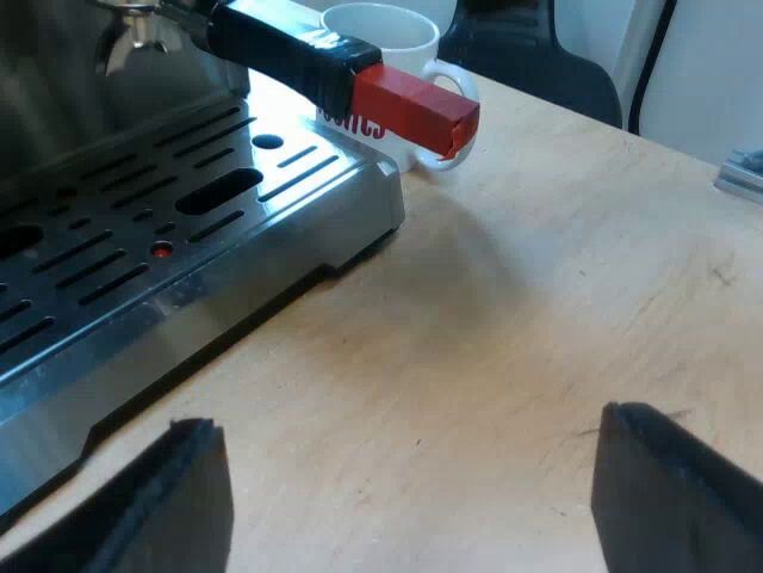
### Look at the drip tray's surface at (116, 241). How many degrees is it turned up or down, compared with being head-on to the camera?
Up by 53 degrees

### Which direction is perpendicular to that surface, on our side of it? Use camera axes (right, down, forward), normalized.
[0.11, -0.76, -0.65]

